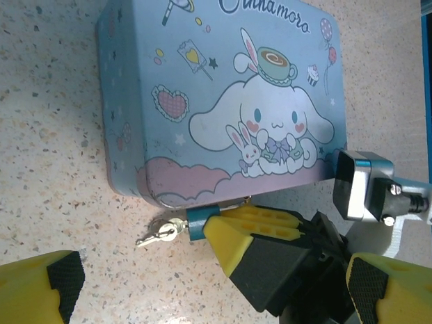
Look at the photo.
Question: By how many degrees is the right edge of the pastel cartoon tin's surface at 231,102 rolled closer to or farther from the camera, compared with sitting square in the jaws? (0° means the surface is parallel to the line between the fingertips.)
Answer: farther from the camera by 36 deg

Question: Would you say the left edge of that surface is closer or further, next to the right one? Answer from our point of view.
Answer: closer

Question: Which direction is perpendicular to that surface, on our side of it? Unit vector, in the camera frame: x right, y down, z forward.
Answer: (0.59, -0.05, -0.81)

